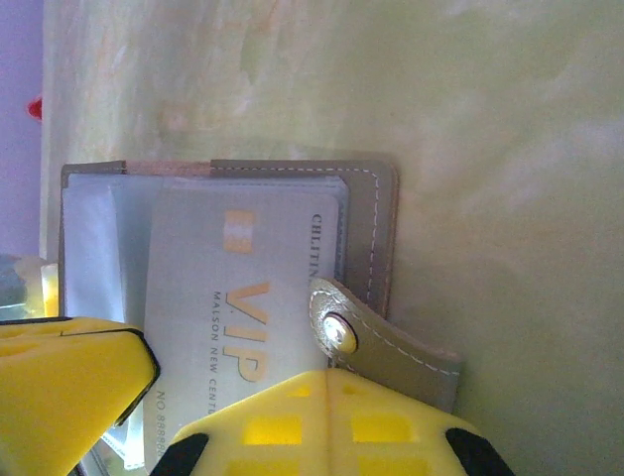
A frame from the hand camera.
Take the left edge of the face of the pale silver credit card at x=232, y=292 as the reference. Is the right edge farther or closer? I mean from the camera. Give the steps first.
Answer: Normal (right, down, forward): (-0.39, 0.04, -0.92)
Result: Closer
